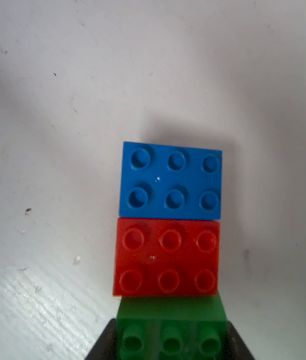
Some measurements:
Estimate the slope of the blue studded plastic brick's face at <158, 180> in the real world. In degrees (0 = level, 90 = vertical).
11°.
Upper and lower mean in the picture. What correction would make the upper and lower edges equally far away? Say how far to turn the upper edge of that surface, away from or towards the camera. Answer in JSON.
{"turn": "towards", "degrees": 5}
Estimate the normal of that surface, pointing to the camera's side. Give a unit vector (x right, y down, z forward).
x=0.04, y=-0.09, z=-0.99
